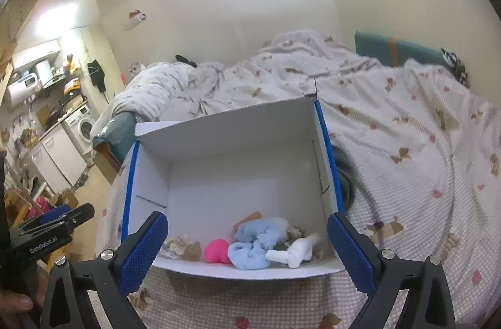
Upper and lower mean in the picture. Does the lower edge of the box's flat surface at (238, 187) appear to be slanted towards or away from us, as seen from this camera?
towards us
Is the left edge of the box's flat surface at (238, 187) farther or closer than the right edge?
farther
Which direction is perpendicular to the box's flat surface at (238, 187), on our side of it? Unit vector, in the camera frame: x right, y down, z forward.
x=-0.28, y=-0.38, z=-0.88
